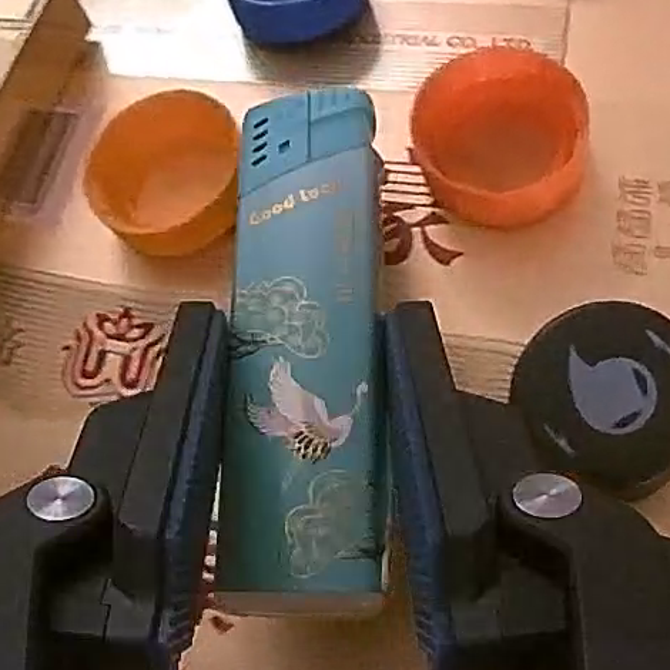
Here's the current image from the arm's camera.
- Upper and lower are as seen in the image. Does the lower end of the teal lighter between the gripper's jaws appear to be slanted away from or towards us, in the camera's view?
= Towards us
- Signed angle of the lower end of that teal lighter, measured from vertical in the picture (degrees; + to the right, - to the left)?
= -2
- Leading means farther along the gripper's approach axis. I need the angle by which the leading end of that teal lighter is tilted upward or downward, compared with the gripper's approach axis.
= 37° upward
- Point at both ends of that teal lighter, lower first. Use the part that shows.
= (296, 616) and (315, 86)
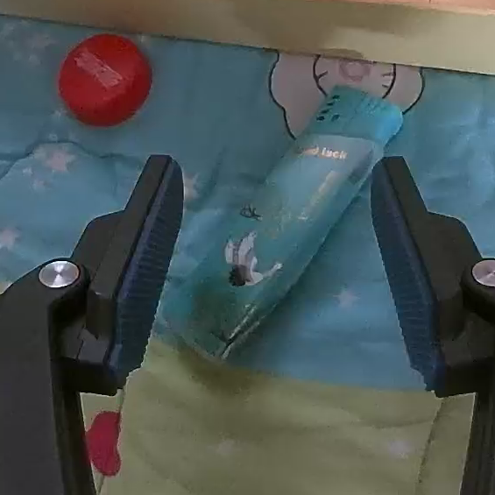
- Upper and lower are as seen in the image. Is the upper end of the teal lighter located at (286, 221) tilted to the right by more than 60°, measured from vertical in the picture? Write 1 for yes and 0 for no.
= 0
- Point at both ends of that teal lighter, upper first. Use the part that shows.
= (376, 92) and (191, 345)
